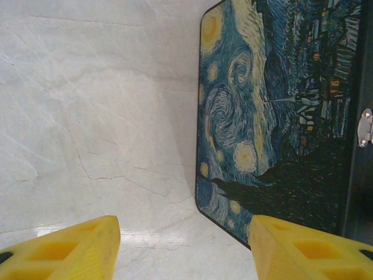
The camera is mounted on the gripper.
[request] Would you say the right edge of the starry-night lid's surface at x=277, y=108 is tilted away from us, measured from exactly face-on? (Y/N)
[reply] N
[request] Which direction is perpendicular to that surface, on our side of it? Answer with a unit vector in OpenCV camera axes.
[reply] (-0.88, 0.02, -0.47)
